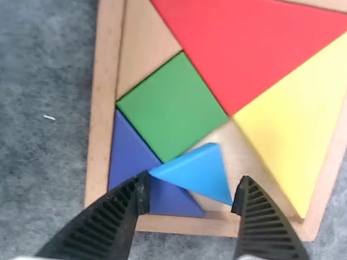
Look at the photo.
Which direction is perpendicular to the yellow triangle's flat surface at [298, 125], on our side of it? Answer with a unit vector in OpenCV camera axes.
(0.12, 0.20, -0.97)
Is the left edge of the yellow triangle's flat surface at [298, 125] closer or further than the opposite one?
Closer
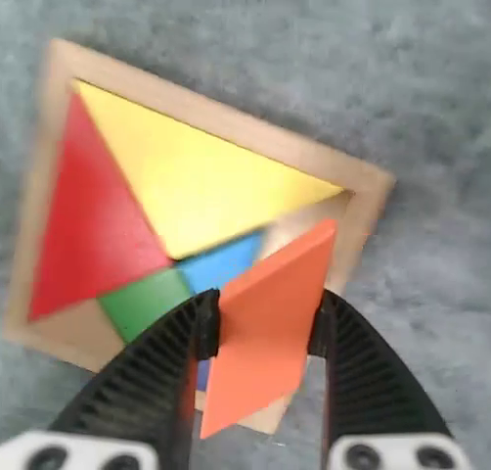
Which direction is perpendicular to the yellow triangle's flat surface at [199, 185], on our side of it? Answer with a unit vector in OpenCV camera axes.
(-0.21, 0.30, -0.93)
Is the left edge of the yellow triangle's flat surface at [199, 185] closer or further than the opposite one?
Further
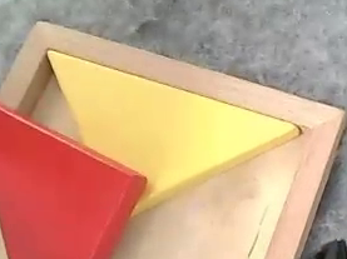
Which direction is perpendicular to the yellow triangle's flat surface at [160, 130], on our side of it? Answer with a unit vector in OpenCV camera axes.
(-0.35, -0.31, -0.88)
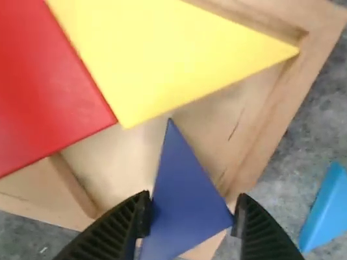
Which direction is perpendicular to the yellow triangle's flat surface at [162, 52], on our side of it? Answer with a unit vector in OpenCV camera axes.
(-0.03, 0.34, -0.94)
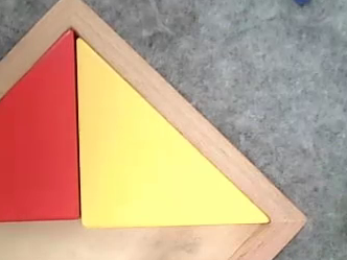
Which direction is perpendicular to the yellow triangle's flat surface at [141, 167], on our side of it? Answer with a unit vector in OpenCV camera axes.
(0.17, -0.18, -0.97)
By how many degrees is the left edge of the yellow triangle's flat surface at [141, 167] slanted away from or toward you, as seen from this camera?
Toward by 6°
